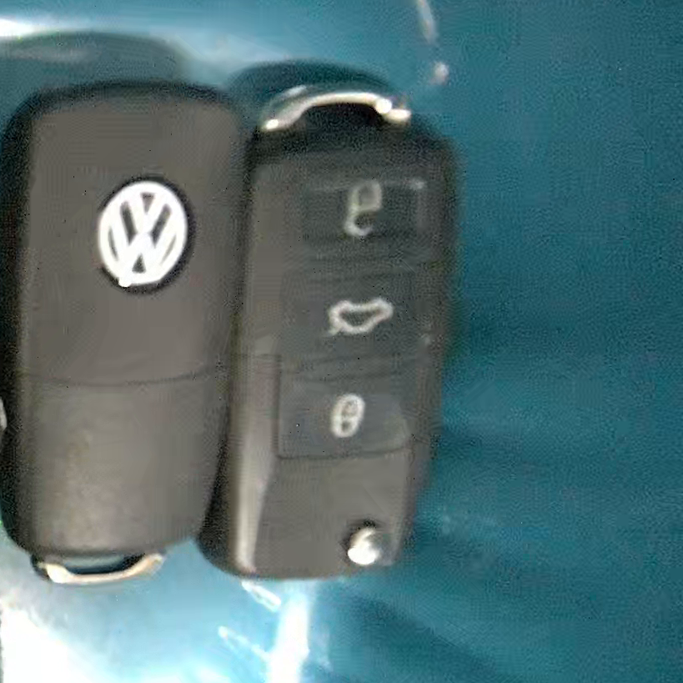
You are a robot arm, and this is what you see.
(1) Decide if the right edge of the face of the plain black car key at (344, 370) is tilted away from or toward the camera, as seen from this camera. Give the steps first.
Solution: Normal (right, down, forward): (0.64, 0.10, -0.76)
Result: Away.
